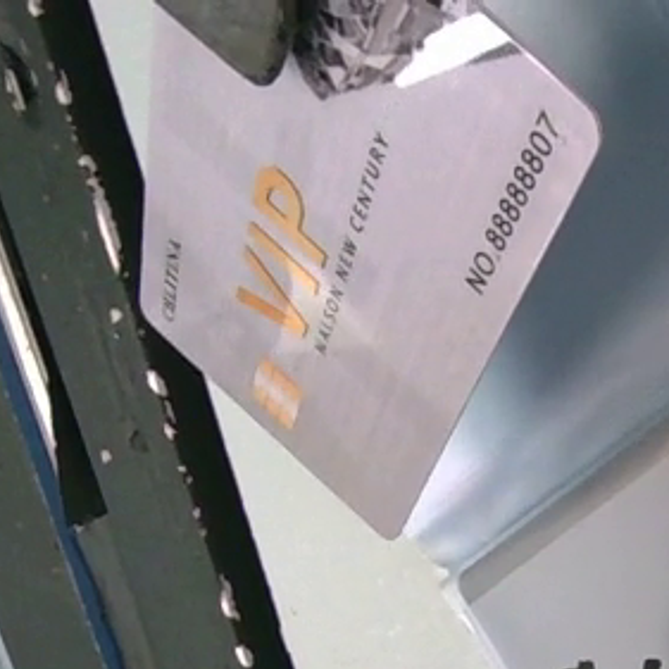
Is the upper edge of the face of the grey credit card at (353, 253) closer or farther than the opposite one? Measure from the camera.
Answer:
Closer
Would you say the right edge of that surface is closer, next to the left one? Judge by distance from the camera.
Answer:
Yes
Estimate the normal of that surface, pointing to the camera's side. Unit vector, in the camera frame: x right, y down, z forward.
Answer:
x=-0.70, y=0.46, z=-0.55
